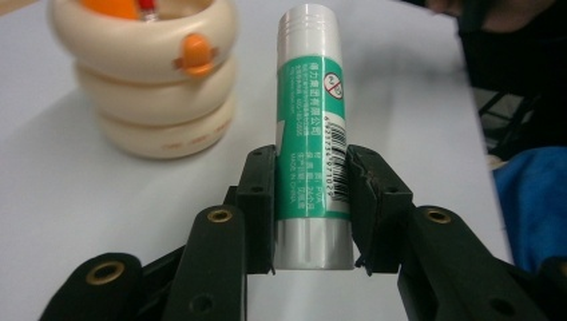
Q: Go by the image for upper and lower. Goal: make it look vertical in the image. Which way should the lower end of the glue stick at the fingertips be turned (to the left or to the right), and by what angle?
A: Turn it 1° right
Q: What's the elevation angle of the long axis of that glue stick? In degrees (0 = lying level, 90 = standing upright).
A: 31°
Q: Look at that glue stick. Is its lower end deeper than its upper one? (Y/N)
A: N
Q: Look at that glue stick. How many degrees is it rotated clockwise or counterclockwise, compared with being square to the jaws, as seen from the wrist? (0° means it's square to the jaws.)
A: 2° CW
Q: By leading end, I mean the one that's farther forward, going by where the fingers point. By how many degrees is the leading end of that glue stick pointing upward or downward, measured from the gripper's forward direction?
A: 64° up
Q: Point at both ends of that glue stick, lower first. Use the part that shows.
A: <310, 269> and <313, 4>
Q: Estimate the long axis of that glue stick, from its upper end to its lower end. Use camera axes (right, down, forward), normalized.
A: x=-0.03, y=0.99, z=-0.15
